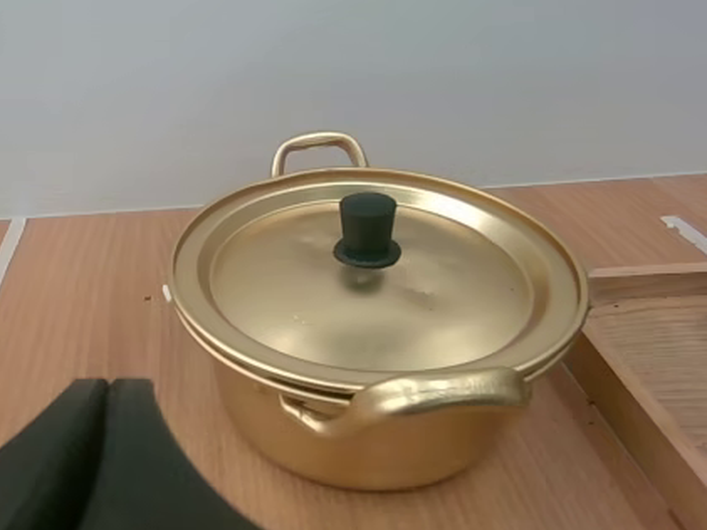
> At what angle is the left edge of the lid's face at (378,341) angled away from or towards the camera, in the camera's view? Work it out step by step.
Normal (right, down, forward): [0.03, -0.84, -0.53]
Result: 6 deg towards
